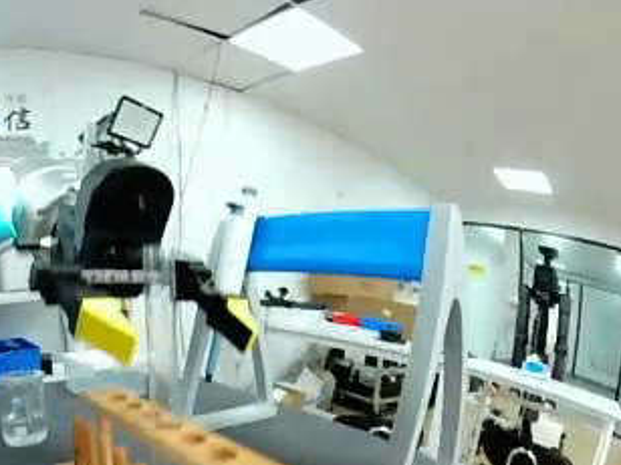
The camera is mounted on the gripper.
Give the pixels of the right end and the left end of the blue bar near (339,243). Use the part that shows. (432,248) and (245,246)
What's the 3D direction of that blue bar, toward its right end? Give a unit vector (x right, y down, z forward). (0.77, -0.06, -0.64)
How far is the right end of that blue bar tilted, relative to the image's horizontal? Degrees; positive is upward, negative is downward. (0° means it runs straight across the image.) -1
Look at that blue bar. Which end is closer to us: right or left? The right end.
